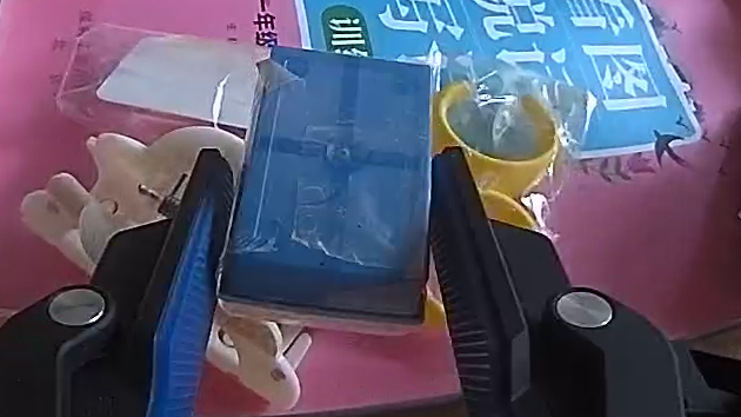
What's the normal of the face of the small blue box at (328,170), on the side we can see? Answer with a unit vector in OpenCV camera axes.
x=0.18, y=-0.44, z=-0.88
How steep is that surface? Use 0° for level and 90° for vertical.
2°
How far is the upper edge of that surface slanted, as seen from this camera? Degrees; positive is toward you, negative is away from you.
-29
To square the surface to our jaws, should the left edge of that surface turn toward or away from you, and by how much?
turn it 7° away from me
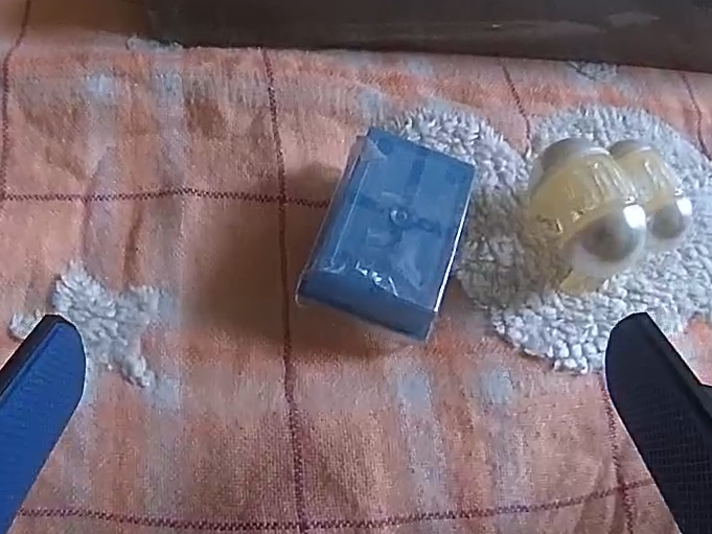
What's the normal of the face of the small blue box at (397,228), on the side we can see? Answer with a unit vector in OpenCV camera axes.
x=0.17, y=-0.38, z=-0.91
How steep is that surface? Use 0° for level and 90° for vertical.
4°
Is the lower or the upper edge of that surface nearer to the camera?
the lower edge
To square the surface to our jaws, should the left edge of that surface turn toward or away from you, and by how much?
turn it 8° away from me
